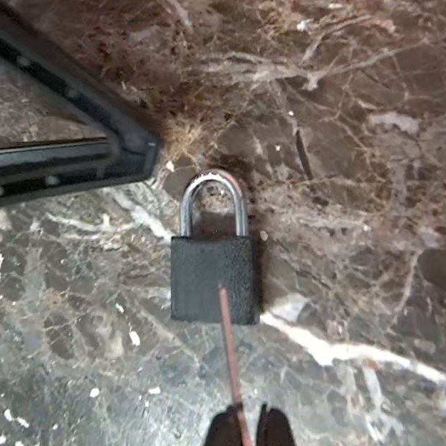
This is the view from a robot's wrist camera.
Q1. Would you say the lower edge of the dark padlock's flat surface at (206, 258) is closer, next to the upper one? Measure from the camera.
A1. no

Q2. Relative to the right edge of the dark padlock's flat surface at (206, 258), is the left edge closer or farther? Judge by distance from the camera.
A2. farther

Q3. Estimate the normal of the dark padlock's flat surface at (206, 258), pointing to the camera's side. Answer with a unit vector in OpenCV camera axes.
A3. x=-0.41, y=0.09, z=-0.91

